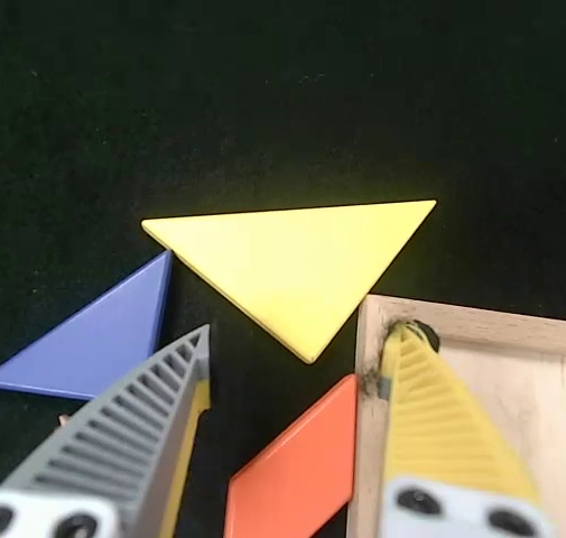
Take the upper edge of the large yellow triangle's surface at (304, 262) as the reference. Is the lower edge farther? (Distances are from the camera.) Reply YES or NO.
NO
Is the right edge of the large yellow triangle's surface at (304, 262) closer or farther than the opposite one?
farther
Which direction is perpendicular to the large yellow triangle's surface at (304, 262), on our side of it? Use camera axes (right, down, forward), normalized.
x=0.13, y=-0.25, z=-0.96
